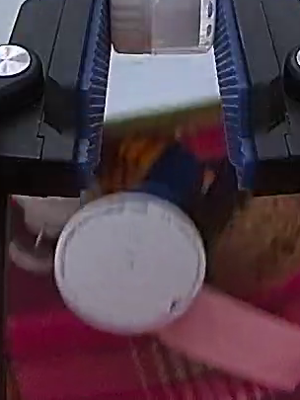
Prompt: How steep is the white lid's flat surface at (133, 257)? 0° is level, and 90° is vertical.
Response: 2°.

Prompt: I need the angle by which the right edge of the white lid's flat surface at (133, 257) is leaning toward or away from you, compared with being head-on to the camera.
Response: 7° away.

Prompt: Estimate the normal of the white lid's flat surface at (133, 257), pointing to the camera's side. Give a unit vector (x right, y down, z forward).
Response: x=0.14, y=-0.04, z=-0.99

